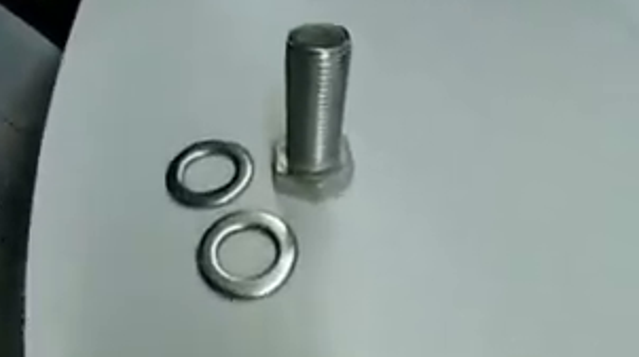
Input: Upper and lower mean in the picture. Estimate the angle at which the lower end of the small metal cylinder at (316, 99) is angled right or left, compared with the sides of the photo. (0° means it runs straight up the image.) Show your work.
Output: Ends: lower (313, 176); upper (319, 23)
Result: Left by 2 degrees
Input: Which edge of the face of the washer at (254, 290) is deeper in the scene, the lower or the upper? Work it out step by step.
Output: Normal (right, down, forward): (0.05, -0.62, -0.78)
Result: Upper
